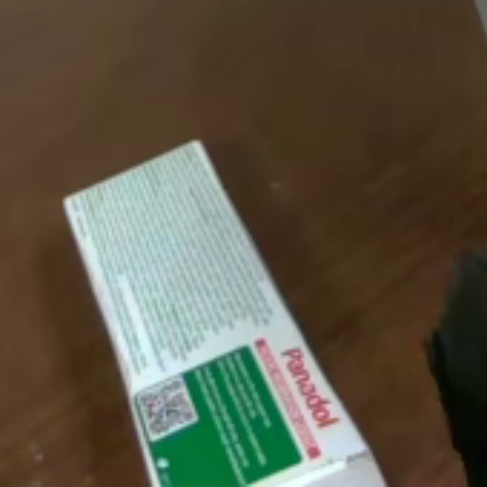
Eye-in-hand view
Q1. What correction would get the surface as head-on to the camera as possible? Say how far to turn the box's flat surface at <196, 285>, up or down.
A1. Turn it 41 degrees down

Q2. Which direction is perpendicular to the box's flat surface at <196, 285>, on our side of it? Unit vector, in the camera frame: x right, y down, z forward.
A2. x=-0.25, y=-0.66, z=-0.71

